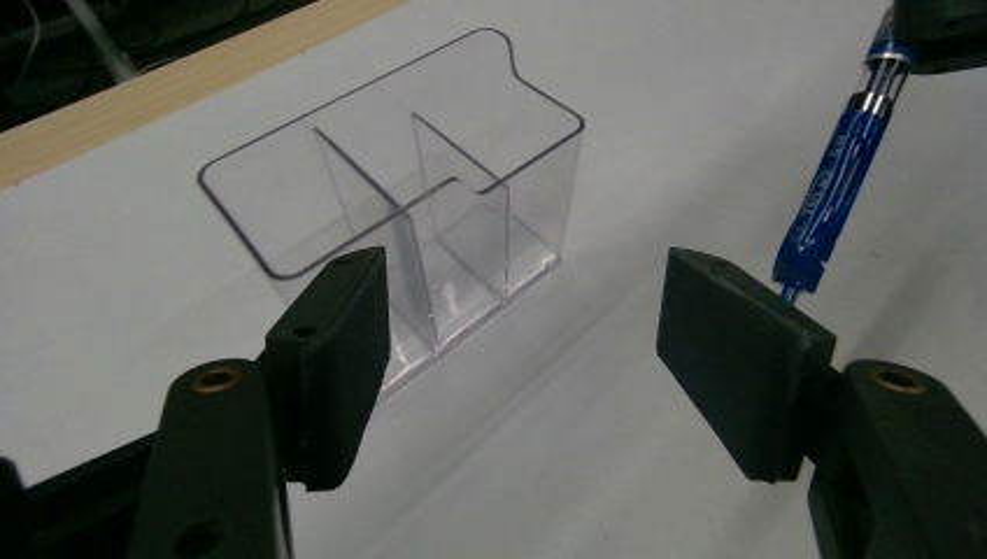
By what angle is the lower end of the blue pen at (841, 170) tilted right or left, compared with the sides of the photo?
23 deg left.
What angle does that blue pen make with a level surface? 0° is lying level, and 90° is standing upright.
35 deg.
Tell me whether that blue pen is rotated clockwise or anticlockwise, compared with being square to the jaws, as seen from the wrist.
Clockwise.
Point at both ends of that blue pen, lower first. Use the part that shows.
(785, 300) and (911, 11)
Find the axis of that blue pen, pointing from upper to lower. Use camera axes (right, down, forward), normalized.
[-0.36, 0.93, 0.07]
